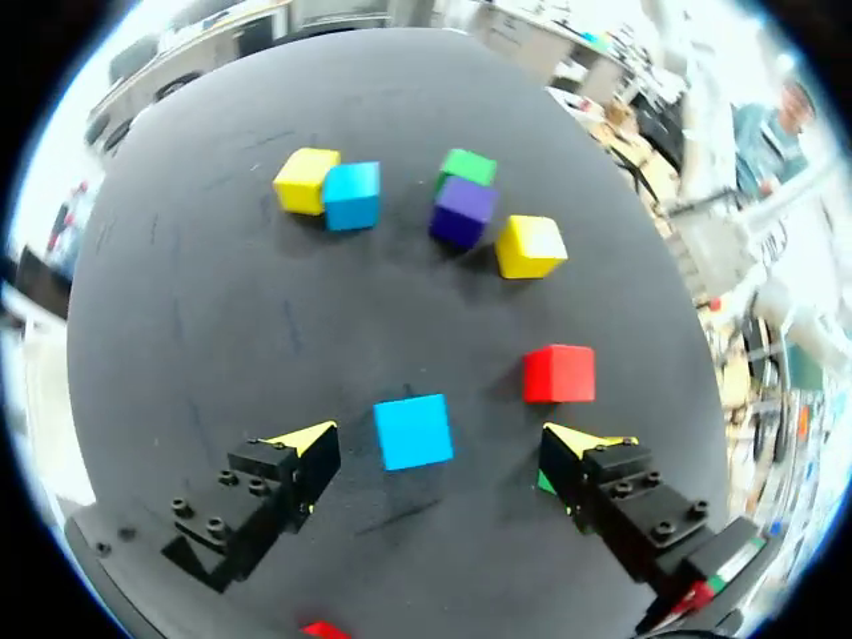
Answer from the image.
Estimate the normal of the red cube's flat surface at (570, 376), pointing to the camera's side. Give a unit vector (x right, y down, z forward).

[0.14, -0.28, -0.95]

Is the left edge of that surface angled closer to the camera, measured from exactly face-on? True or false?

True

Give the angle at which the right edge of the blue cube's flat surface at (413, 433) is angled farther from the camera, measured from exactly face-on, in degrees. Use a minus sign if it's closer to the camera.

5

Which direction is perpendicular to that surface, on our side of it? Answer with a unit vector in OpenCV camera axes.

[0.14, -0.29, -0.95]

